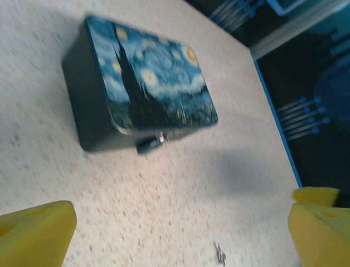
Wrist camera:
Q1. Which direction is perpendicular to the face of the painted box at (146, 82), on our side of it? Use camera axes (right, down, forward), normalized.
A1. x=0.67, y=-0.34, z=-0.66

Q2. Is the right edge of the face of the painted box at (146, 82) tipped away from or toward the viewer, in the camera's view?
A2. Away

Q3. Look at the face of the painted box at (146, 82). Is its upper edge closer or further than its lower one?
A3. Further

